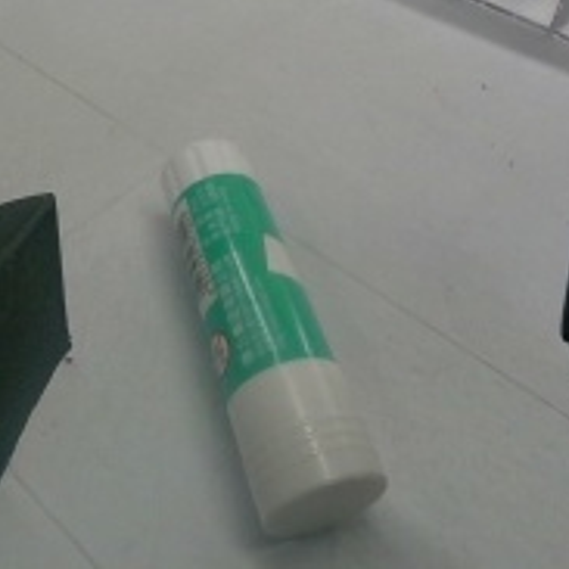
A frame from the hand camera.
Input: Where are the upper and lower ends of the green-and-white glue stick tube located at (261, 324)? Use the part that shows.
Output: (195, 144) and (335, 523)
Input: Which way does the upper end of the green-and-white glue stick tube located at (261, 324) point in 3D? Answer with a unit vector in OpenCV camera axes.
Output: (-0.33, -0.79, 0.52)
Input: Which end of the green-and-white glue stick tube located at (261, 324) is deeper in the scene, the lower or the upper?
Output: upper
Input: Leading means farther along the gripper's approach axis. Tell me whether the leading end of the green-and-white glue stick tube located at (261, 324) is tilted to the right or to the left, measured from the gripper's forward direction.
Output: left
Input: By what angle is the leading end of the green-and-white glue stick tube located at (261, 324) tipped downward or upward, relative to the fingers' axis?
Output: 30° up
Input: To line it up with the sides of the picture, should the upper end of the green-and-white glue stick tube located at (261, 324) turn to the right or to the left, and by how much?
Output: turn it 20° right
